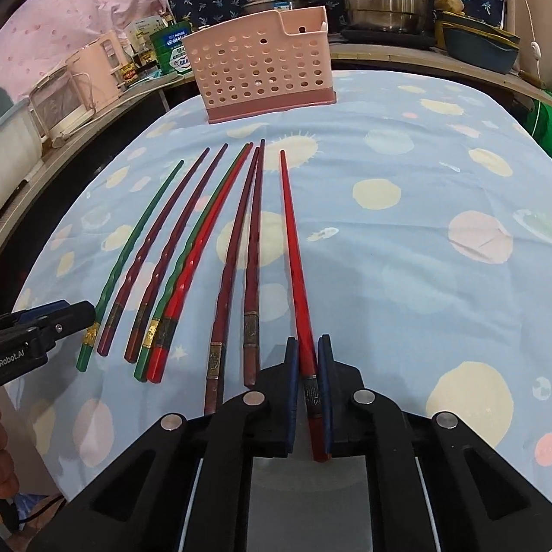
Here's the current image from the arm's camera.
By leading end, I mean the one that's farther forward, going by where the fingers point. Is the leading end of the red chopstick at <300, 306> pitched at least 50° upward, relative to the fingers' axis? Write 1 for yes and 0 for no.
0
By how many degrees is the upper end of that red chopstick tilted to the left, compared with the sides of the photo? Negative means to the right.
7
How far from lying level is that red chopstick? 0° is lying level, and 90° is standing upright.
0°
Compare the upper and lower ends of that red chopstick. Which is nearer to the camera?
Lower
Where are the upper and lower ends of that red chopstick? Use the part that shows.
<282, 150> and <322, 461>
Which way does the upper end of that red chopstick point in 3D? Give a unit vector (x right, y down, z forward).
(-0.06, -0.81, 0.58)
